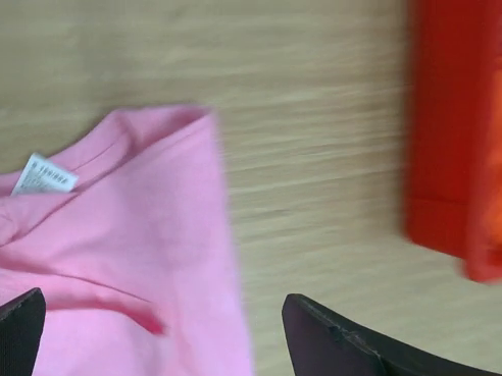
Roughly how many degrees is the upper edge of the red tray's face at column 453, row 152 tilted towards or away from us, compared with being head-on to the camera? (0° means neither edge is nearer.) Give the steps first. Normal (right, down, forward): [-0.87, 0.06, -0.49]
Result: 0 degrees
